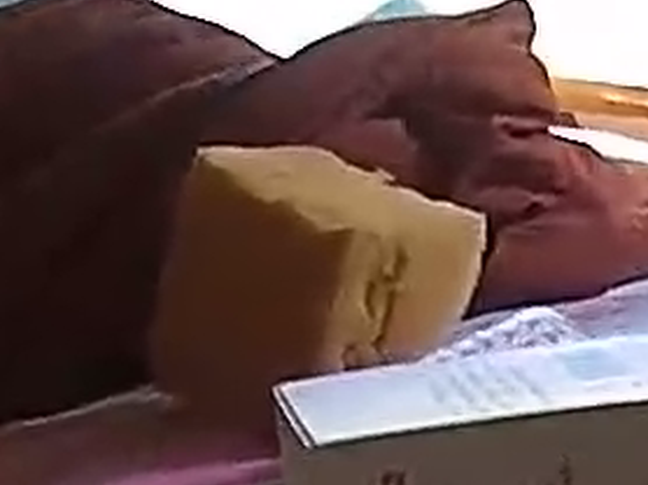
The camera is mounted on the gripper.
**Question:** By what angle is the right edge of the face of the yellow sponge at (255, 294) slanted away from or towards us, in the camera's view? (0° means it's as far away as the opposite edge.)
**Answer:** 49 deg towards us

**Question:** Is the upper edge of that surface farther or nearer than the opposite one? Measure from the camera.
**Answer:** nearer

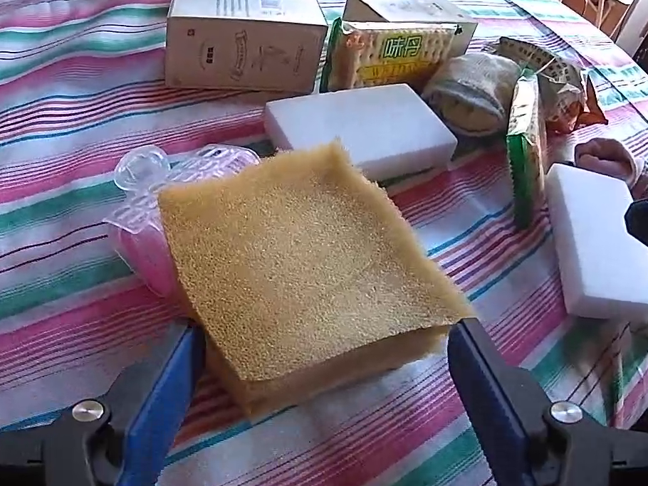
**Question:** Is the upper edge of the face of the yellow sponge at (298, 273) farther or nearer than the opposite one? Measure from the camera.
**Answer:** farther

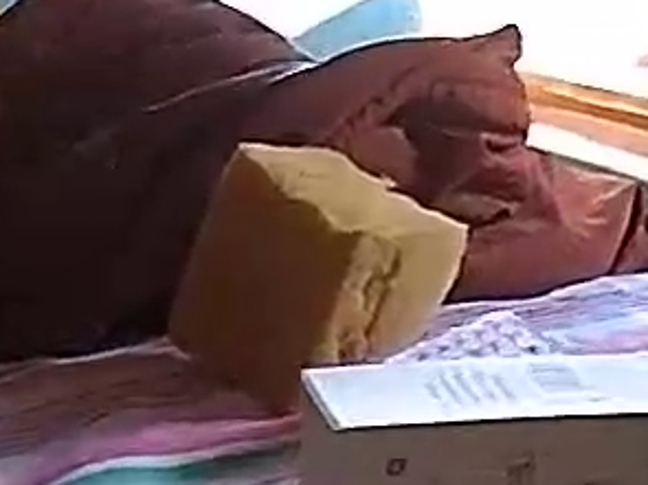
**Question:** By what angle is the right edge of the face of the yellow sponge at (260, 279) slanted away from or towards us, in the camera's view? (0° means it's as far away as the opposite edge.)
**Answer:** 47 deg towards us

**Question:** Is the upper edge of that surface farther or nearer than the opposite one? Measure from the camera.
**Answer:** nearer

